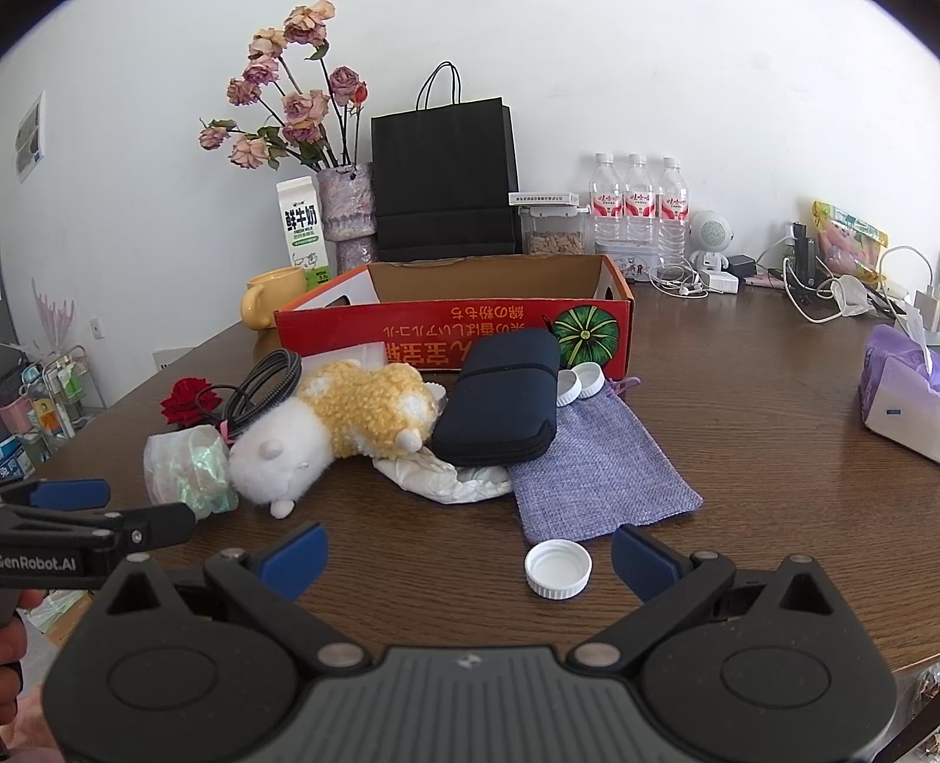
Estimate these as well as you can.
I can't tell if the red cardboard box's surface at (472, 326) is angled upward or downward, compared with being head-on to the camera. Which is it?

down

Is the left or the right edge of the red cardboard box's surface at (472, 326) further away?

left

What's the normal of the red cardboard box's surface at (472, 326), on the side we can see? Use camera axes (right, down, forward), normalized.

x=-0.19, y=0.47, z=-0.86

